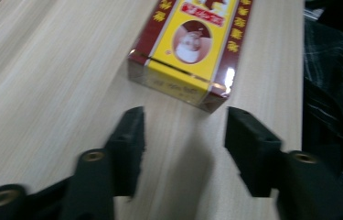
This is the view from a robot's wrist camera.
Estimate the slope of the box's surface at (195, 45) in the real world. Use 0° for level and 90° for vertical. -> 2°
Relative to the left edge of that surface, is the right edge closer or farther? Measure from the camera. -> farther
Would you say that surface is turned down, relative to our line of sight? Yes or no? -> no
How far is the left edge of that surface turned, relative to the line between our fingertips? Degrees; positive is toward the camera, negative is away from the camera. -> 9
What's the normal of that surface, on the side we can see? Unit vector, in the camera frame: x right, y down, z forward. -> (0.17, -0.32, -0.93)
